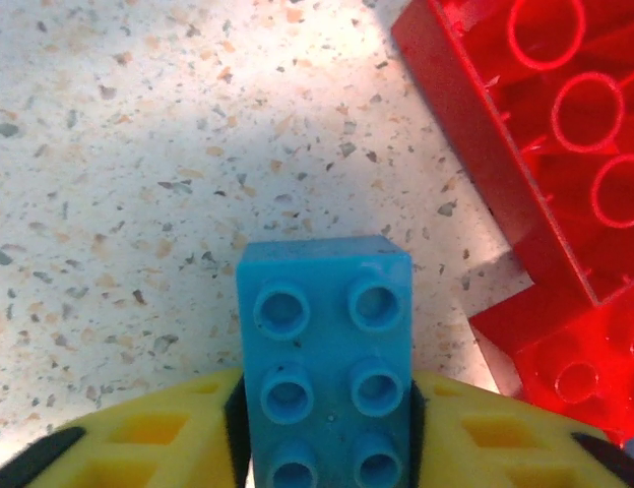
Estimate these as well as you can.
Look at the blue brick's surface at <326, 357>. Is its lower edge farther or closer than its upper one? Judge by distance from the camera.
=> Farther.
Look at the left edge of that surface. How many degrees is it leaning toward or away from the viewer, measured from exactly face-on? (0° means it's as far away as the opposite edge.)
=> Toward the viewer by 6°.
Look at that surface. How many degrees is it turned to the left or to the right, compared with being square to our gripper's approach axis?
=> To the right by 5°.
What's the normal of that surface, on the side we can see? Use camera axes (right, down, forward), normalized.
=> (0.06, 0.23, -0.97)
